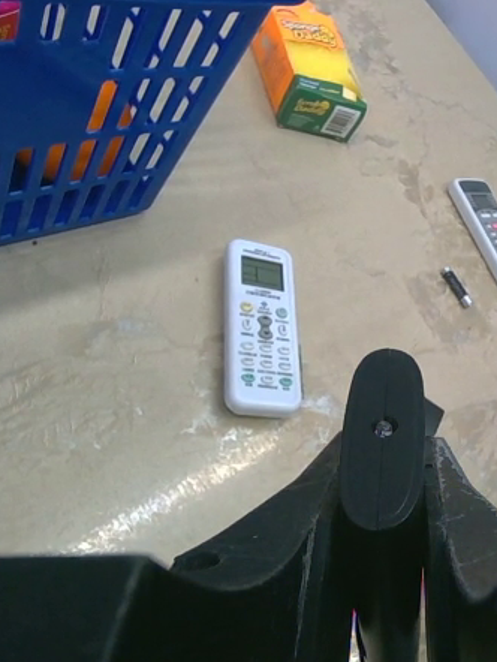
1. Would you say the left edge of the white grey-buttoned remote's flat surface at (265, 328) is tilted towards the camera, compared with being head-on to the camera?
yes
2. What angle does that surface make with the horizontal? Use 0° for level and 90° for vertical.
0°
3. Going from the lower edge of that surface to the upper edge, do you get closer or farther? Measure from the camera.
farther
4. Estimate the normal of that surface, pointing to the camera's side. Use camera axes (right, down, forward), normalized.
[0.31, -0.48, -0.82]
